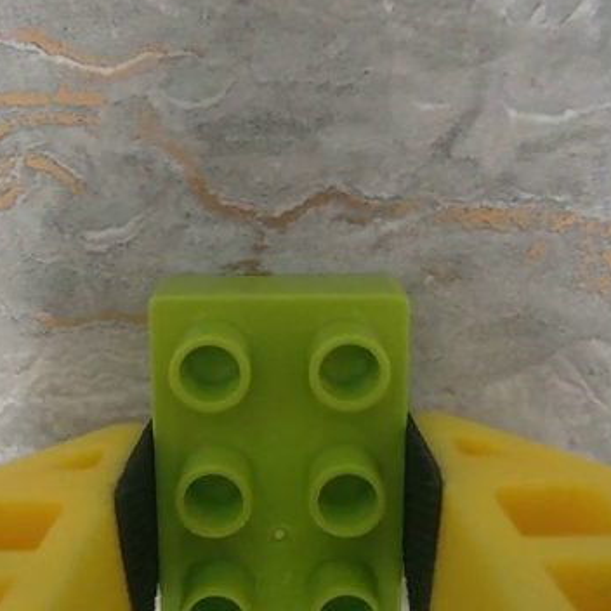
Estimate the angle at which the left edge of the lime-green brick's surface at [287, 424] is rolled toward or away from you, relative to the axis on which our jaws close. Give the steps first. Normal (right, down, forward): x=0.04, y=0.25, z=-0.97
Line between the fingertips: x=1.00, y=-0.02, z=0.04
Result: 0 deg.
